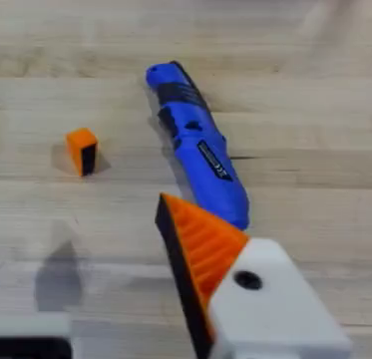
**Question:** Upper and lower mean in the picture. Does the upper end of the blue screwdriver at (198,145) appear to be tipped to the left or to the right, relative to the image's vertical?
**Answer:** left

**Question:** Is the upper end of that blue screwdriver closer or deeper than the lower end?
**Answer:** deeper

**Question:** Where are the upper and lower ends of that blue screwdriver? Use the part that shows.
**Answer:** (160,61) and (237,232)

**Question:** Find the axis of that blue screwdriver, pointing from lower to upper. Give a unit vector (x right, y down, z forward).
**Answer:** x=-0.36, y=-0.91, z=0.22

